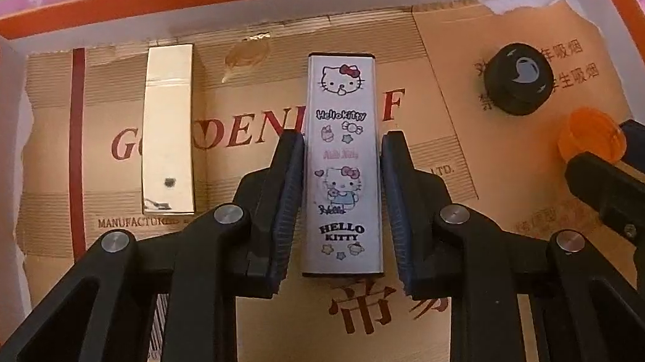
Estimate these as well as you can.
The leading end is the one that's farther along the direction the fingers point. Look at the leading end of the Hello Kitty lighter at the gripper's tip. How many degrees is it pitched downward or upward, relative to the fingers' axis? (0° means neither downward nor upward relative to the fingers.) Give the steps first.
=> Ends: upper (x=341, y=53); lower (x=343, y=275)
Axis, lower to upper (right, down, forward): (0.01, -0.97, 0.23)
Fingers: (0.04, -0.59, 0.80)
Result: 41° upward
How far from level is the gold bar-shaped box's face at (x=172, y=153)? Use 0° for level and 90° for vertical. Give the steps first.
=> Normal (right, down, forward): (0.08, -0.17, -0.98)
Up: (0.04, -0.19, -0.98)
Result: 3°
